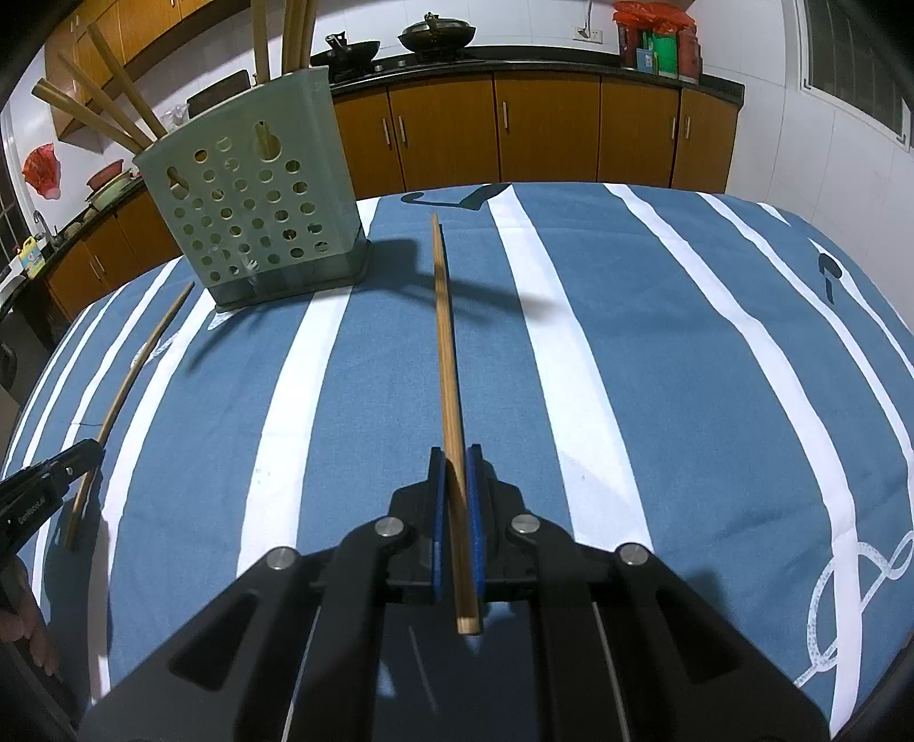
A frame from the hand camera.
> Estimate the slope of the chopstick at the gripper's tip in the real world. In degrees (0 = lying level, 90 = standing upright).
4 degrees.
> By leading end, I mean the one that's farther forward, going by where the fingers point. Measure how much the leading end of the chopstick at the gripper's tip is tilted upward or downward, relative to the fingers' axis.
31 degrees upward.
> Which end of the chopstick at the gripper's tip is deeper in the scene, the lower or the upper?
The upper end.
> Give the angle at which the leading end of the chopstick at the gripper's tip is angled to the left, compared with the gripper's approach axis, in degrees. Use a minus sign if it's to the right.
4
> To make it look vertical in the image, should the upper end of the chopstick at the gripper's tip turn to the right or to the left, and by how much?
Turn it 4 degrees to the right.
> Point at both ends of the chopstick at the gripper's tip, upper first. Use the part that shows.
(437,214) and (469,634)
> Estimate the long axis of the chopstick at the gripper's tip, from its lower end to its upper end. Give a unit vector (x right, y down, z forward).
x=-0.07, y=-0.71, z=0.70
